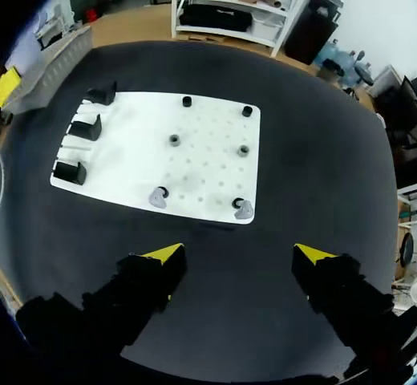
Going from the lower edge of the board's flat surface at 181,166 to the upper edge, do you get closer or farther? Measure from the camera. Farther
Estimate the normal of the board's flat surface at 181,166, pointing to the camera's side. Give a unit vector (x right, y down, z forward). (0.05, -0.21, -0.98)
